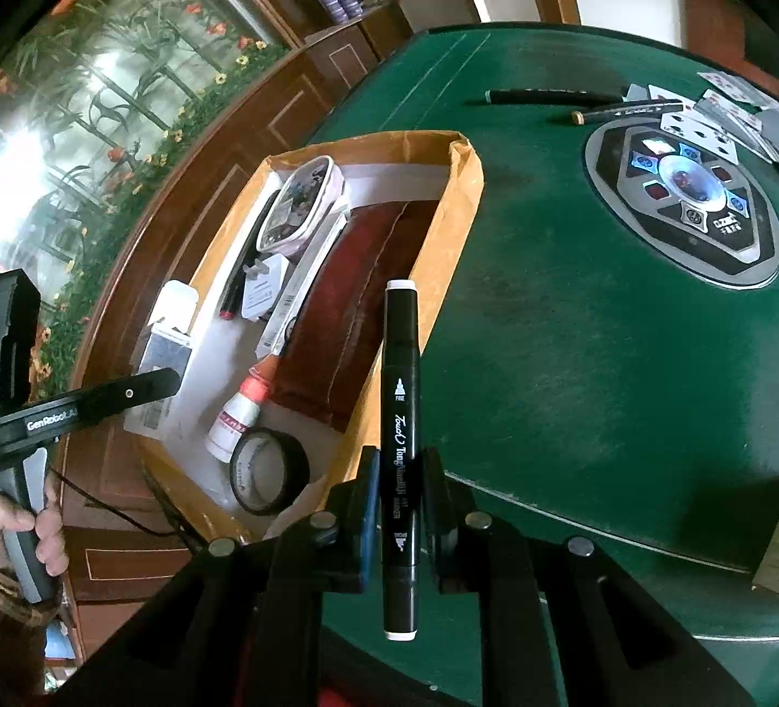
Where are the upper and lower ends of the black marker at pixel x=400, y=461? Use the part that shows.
x=400, y=280 and x=400, y=640
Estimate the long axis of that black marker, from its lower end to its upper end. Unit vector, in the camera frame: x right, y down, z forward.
(0.01, -0.96, 0.28)
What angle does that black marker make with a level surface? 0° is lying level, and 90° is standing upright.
4°
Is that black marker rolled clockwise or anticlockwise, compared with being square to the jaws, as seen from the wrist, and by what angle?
0°
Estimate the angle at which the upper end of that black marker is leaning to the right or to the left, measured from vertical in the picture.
0°
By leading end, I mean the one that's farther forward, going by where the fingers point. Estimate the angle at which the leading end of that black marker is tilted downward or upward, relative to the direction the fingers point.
61° upward
